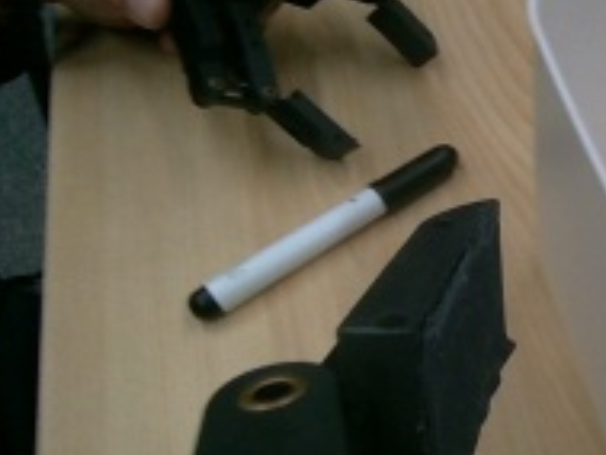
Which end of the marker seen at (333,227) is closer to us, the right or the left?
left

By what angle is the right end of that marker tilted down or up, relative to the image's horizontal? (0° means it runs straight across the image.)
up by 30 deg

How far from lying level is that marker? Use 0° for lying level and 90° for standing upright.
0 deg

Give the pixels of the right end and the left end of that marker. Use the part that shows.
(457,155) and (191,310)

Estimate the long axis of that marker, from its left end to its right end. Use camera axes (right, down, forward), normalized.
[0.84, -0.52, 0.13]

